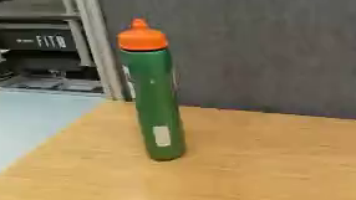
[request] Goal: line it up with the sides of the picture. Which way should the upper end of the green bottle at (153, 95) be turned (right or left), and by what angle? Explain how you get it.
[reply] Ends: upper (136, 19); lower (168, 160)
Result: turn it right by 12°
